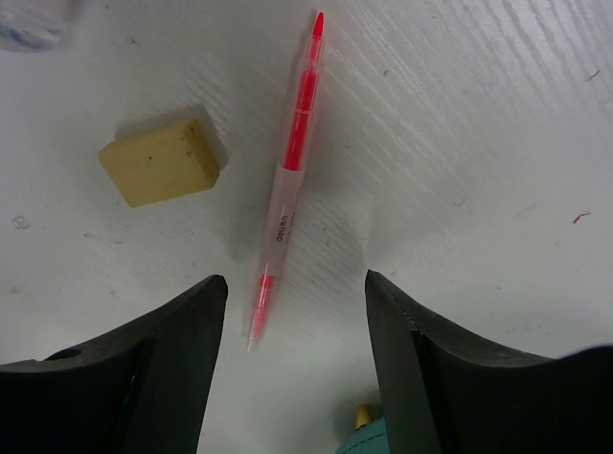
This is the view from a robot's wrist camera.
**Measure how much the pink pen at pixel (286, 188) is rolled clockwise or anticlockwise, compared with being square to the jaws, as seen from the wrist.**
13 degrees clockwise

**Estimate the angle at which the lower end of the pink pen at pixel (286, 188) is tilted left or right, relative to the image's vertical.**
12 degrees left

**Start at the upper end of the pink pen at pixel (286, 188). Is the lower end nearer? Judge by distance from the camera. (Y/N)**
N

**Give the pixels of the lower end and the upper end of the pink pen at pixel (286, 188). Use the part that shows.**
(253, 349) and (323, 13)

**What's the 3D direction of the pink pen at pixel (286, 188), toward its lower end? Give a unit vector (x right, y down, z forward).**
x=-0.21, y=0.78, z=0.59

